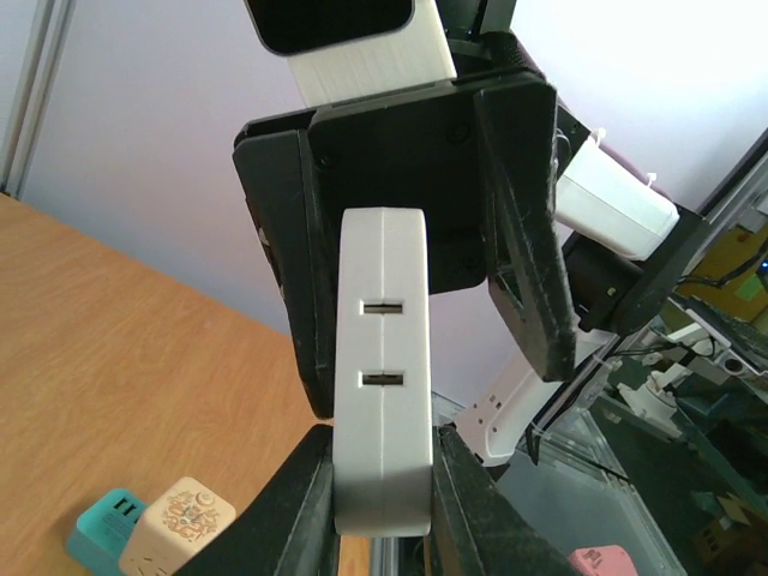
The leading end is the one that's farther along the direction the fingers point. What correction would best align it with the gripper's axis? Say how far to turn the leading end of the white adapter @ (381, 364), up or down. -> Turn it down by 38 degrees
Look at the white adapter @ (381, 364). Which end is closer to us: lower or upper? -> Lower
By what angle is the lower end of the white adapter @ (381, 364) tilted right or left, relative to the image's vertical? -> 0 degrees
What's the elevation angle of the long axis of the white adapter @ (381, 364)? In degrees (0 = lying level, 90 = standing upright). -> 35 degrees
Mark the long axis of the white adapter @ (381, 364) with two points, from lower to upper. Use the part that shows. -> (380, 537) and (382, 208)
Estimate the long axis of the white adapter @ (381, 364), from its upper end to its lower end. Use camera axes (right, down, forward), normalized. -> [0.00, 0.90, -0.43]
